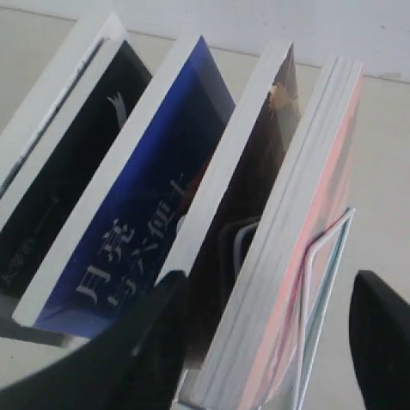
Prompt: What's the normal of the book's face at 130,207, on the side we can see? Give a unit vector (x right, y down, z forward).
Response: (0.84, 0.26, -0.47)

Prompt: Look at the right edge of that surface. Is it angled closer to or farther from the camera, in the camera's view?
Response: farther

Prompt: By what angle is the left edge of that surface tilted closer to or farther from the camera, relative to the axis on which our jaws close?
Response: closer by 65 degrees

